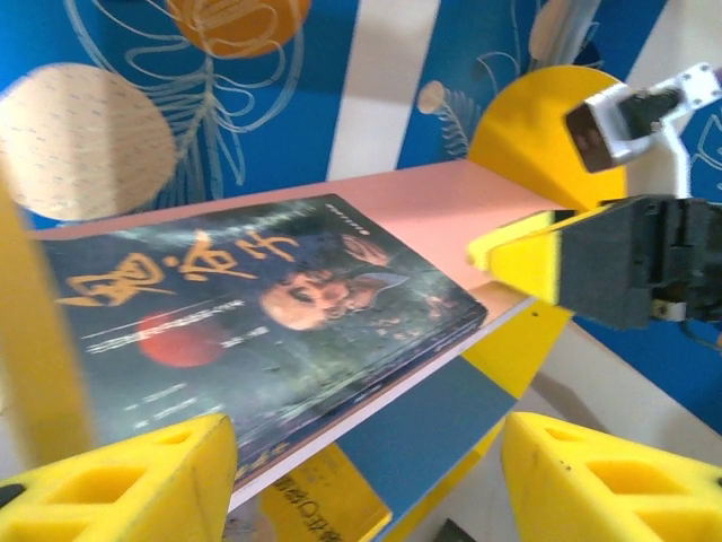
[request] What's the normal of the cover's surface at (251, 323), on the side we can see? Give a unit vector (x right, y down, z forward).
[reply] (0.26, -0.79, -0.55)
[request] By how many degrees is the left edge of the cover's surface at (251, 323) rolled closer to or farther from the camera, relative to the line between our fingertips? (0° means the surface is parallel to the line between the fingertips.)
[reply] 16 degrees closer to the camera
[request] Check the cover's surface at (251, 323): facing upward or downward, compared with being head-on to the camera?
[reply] upward
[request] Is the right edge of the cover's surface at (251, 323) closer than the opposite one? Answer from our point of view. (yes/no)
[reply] no
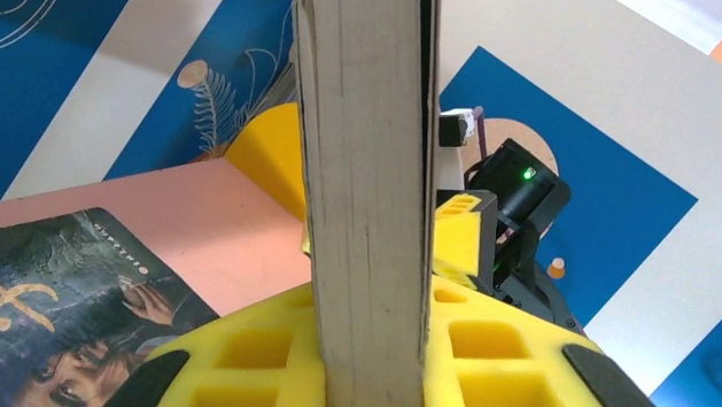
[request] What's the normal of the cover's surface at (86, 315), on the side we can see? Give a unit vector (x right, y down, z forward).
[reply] (0.66, -0.71, -0.25)
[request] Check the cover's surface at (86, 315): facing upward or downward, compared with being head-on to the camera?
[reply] upward
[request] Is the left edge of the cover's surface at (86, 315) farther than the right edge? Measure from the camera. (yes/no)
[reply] no
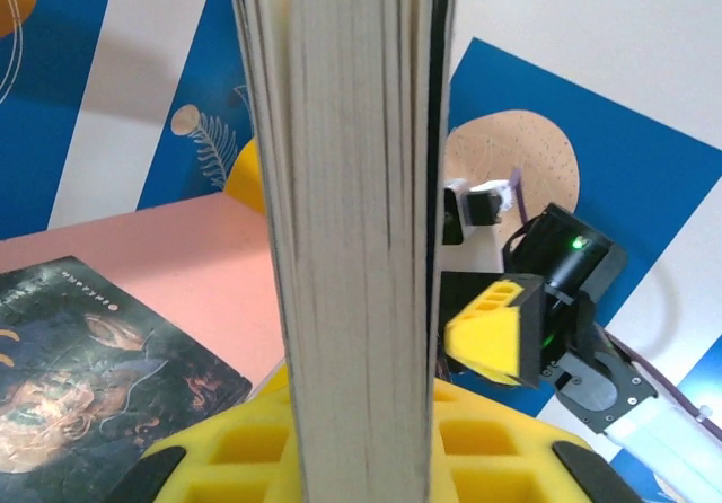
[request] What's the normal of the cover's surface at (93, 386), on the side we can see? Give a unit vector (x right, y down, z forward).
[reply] (0.51, -0.79, -0.34)
